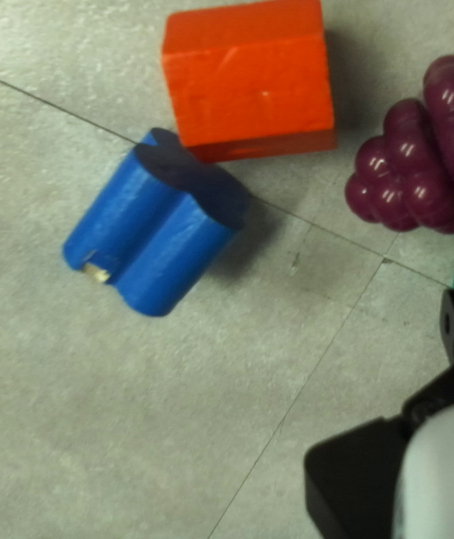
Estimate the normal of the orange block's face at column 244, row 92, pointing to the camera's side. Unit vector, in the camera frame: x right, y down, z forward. [-0.16, 0.49, -0.86]
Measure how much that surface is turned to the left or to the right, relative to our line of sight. 8° left
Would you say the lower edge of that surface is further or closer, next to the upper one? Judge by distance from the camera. further
